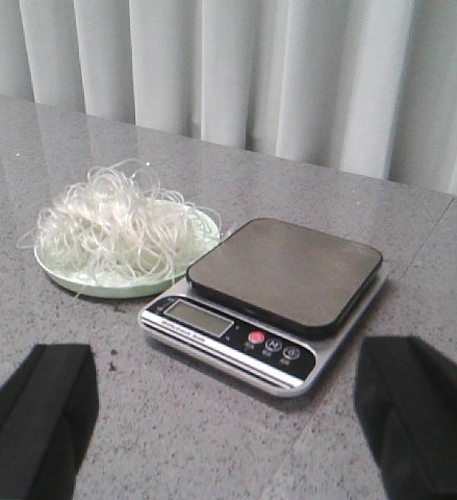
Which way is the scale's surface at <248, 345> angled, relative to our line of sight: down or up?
up

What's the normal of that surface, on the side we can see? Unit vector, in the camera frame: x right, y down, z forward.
(-0.04, -0.82, -0.58)

